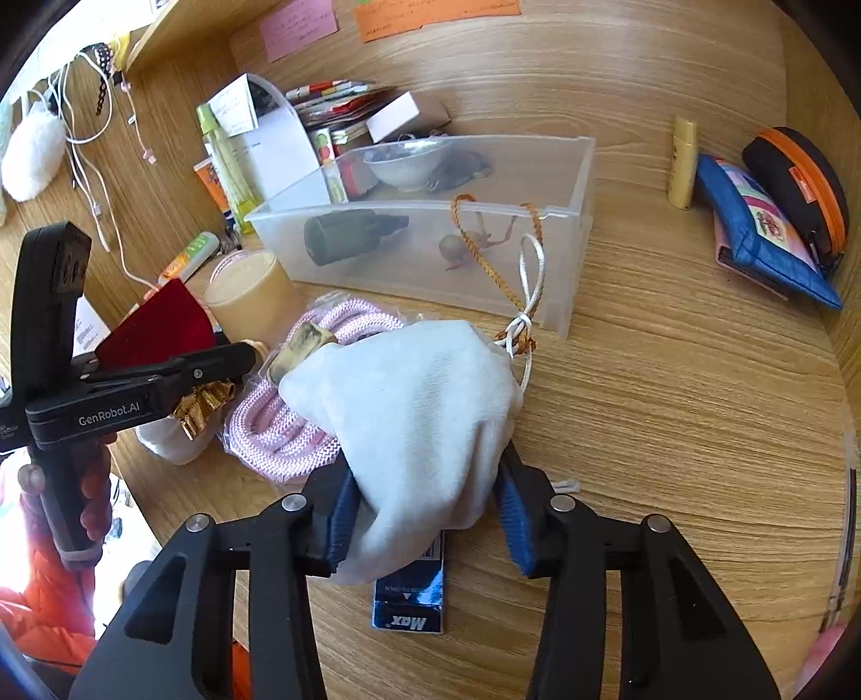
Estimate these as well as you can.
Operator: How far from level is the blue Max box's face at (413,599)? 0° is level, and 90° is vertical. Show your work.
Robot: Normal (right, down, forward): x=-0.17, y=-0.63, z=-0.76
Up: x=-0.19, y=-0.66, z=-0.73
Result: 3 degrees.
